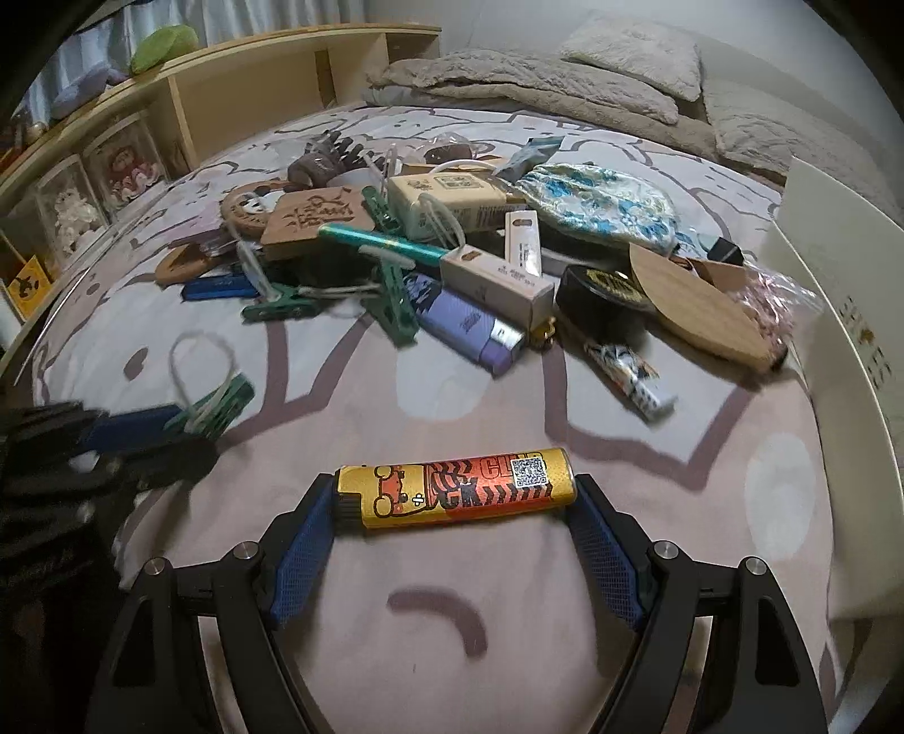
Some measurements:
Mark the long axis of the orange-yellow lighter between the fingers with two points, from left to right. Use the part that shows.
x=336, y=505 and x=574, y=471
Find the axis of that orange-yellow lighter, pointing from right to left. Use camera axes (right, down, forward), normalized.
x=-0.99, y=0.13, z=-0.06
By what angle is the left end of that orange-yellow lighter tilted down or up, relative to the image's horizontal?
8° down.
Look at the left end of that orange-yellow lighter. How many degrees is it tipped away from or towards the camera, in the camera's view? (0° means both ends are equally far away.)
2° towards the camera.
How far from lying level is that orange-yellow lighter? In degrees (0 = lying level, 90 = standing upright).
1°.
